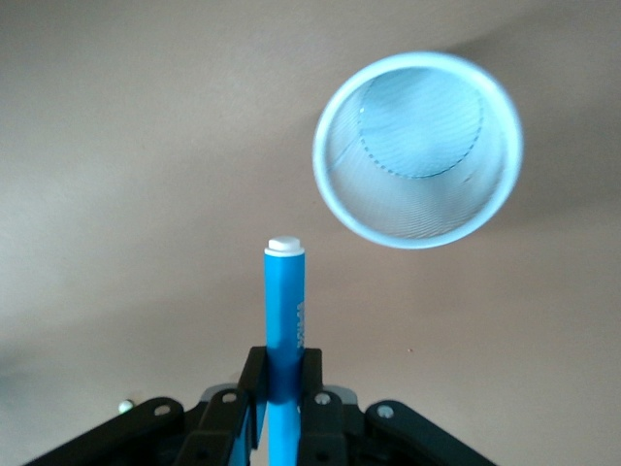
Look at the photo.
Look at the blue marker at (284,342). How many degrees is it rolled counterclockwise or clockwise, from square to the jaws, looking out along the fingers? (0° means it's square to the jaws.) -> CW by 3°.
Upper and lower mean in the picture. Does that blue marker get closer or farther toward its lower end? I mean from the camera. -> Farther.
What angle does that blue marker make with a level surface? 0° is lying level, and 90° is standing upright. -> 22°.
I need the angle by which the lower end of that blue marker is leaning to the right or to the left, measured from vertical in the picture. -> Left by 1°.
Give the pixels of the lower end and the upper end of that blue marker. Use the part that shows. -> (281,465) and (287,236)
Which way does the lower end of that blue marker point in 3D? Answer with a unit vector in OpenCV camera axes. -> [-0.03, 0.99, 0.10]
